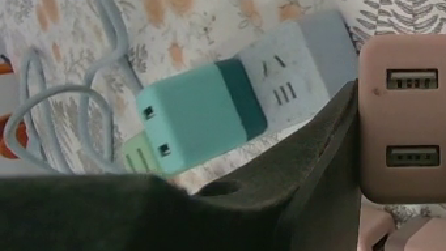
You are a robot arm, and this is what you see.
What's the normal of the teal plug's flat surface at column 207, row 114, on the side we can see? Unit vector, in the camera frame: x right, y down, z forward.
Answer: (0.39, -0.15, -0.91)
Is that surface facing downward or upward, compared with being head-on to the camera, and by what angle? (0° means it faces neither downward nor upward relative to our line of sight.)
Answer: upward by 10 deg
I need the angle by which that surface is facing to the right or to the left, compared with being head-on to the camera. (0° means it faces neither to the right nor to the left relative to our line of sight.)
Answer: to the right by 22 deg
